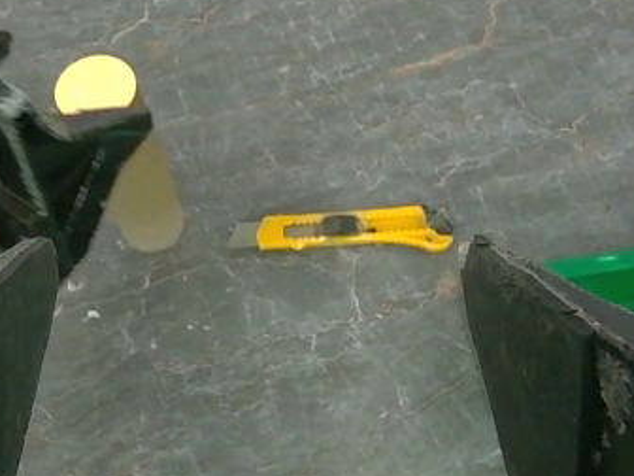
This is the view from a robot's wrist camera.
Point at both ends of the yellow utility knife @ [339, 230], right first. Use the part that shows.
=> [451, 223] and [228, 237]
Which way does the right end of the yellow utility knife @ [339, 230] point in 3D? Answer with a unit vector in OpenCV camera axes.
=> (1.00, -0.07, 0.04)
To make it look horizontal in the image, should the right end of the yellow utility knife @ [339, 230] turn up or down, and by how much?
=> Turn it 4° down.
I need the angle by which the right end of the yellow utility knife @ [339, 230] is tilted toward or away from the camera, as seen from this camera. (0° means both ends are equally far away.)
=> 4° away from the camera.
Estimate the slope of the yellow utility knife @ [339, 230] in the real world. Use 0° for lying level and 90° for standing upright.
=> 0°.
